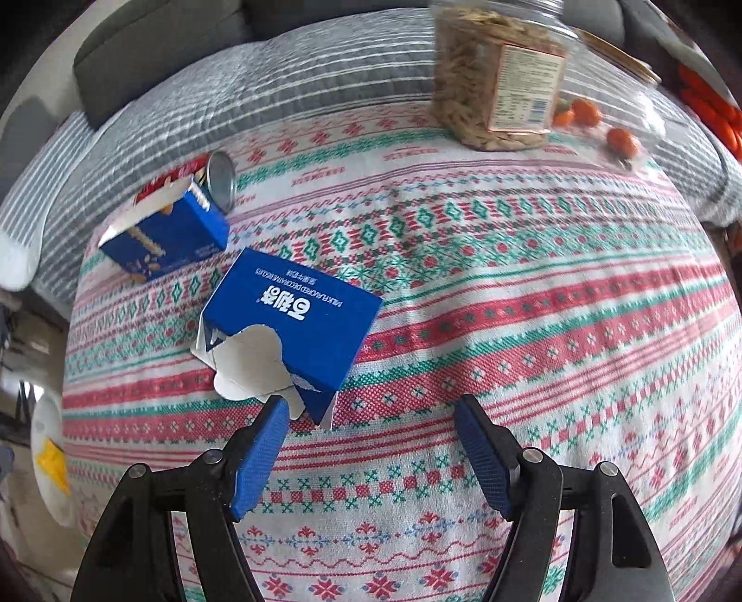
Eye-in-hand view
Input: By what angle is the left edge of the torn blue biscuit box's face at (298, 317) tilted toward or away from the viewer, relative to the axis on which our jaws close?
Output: away from the viewer by 6°
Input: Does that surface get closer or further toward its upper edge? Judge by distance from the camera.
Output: further
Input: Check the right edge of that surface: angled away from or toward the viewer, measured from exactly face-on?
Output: toward the viewer
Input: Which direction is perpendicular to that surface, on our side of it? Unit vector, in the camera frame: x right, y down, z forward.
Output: [-0.11, -0.43, -0.90]
